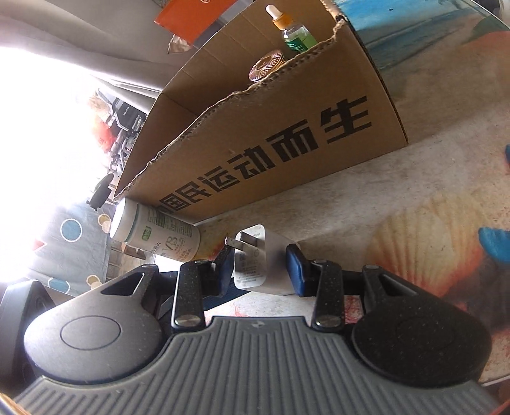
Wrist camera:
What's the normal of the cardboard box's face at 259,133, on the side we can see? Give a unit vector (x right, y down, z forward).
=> x=-0.03, y=0.92, z=-0.39
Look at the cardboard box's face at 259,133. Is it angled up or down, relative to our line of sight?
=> Down
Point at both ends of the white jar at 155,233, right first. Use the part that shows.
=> 197,248 and 113,215
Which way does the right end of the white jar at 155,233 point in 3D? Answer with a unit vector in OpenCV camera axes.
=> x=0.70, y=0.37, z=0.61
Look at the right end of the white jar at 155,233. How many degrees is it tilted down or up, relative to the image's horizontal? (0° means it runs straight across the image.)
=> Down by 21°
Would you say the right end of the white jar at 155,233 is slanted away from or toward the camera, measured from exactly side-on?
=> Away from the camera
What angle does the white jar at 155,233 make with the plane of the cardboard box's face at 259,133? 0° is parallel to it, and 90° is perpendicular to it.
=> 5°
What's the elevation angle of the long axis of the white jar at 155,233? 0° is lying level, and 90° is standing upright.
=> 87°
